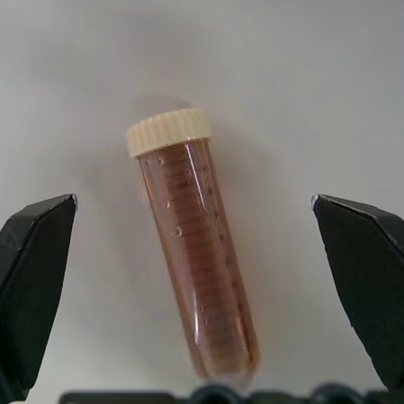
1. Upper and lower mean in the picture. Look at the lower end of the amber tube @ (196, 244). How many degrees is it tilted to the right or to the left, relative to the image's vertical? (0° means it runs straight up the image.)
Right by 15°
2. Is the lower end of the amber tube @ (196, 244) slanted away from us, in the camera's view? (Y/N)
Y
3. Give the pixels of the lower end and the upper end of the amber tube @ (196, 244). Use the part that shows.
(234, 390) and (161, 114)
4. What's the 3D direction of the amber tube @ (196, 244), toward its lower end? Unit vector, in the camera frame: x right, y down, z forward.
[0.25, 0.96, 0.10]
